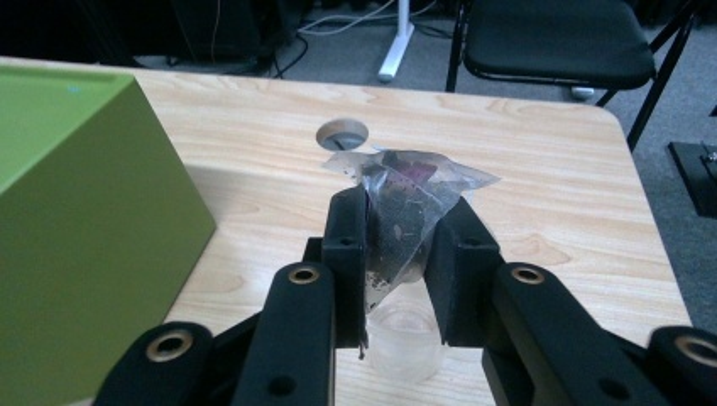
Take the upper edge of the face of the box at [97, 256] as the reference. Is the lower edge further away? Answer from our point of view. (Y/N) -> Y
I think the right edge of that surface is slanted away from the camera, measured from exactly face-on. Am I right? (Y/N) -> Y
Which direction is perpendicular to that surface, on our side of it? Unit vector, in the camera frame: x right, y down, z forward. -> (0.98, 0.12, -0.18)
